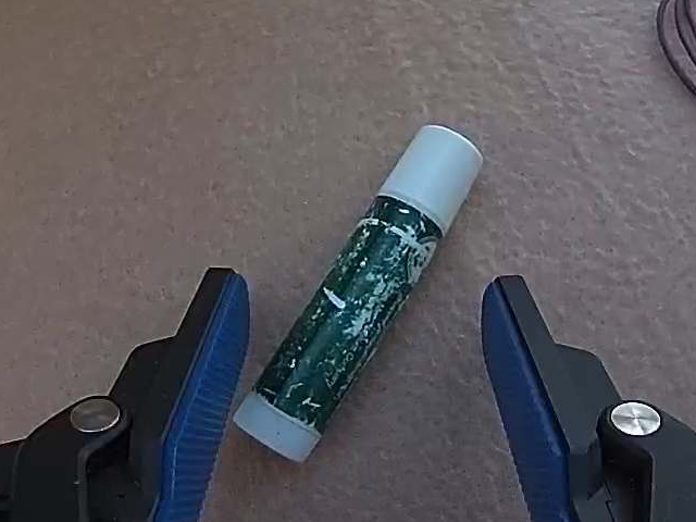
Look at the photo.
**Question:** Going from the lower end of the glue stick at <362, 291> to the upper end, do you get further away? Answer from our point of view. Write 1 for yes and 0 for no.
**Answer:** 1

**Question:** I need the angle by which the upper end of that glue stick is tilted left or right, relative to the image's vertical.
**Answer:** right by 32 deg

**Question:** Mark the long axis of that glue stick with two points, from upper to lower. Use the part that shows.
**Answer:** <458, 132> and <261, 446>

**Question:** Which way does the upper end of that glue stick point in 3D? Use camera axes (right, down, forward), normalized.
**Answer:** (0.52, -0.83, 0.20)

